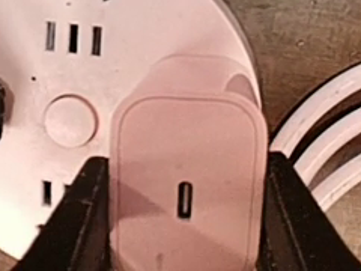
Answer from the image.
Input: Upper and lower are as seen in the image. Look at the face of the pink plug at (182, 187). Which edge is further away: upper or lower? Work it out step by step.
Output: Normal (right, down, forward): x=-0.04, y=0.27, z=-0.96
Result: lower
